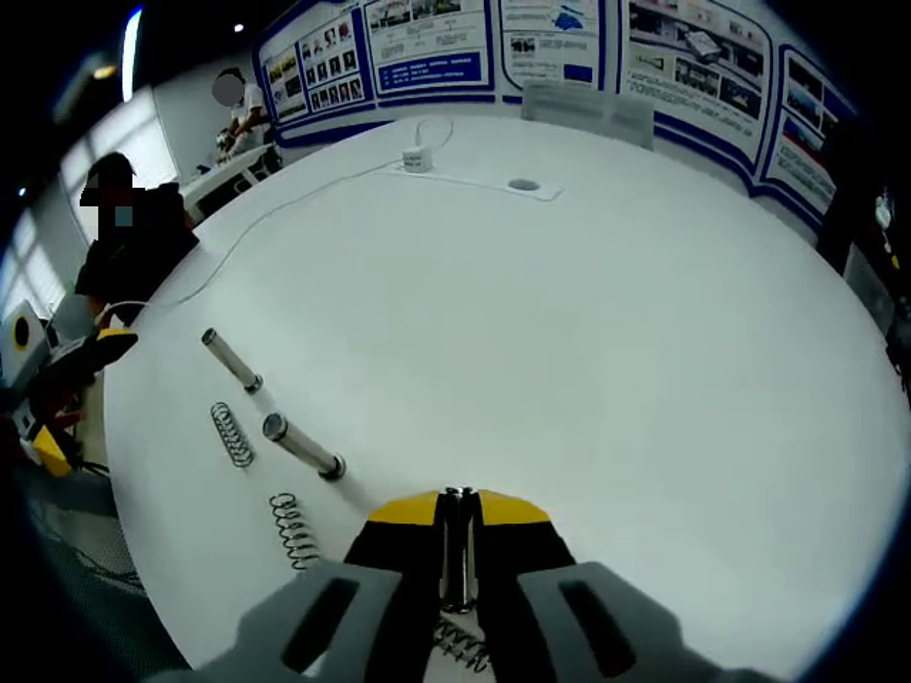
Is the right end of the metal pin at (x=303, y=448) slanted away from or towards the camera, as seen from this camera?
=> Away from the camera
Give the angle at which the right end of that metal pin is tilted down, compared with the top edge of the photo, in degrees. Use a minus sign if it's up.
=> 35
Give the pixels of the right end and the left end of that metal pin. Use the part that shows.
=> (x=344, y=474) and (x=265, y=419)
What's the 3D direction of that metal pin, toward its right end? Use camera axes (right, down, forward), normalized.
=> (0.07, 0.62, 0.78)
